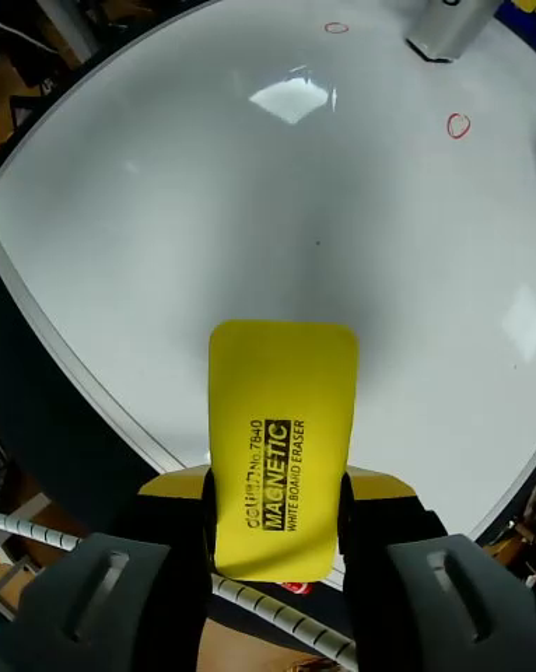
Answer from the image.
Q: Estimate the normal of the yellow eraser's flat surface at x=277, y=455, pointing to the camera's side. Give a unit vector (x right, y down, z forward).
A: (-0.02, -0.04, -1.00)
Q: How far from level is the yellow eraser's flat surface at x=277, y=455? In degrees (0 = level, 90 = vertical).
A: 3°
